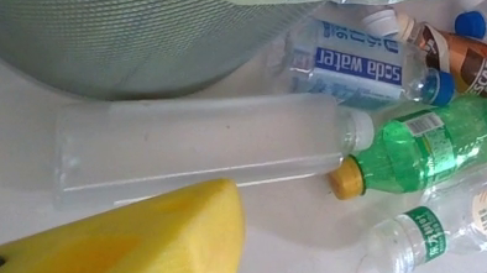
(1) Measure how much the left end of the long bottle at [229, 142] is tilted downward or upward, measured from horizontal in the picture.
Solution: 5 degrees downward
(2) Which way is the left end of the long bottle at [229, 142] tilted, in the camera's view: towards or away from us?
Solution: towards us
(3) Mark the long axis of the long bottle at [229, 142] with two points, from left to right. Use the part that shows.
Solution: [53, 158] and [373, 129]
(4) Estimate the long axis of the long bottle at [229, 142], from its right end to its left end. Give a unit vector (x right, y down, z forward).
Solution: (-0.98, 0.05, -0.19)
